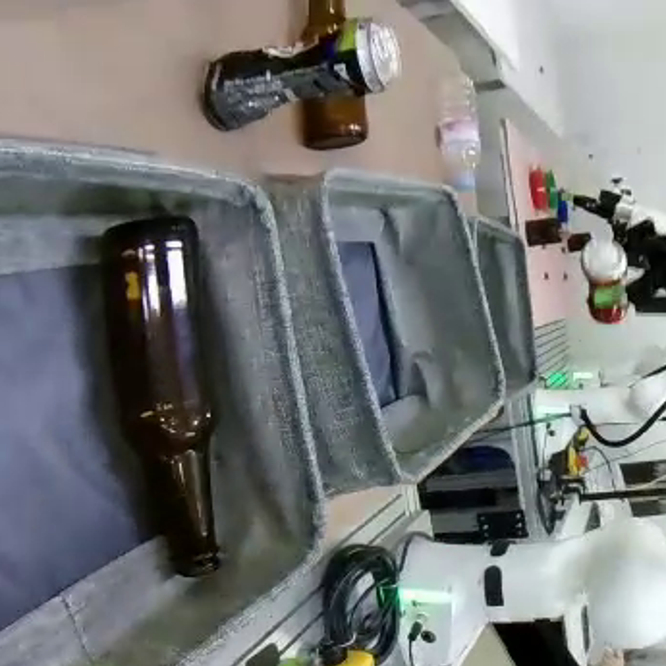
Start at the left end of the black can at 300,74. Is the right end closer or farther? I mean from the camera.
Closer.
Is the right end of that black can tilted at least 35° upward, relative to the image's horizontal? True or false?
False.
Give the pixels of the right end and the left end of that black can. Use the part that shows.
399,49 and 202,104
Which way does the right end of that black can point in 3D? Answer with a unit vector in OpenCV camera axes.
[0.90, -0.11, -0.43]
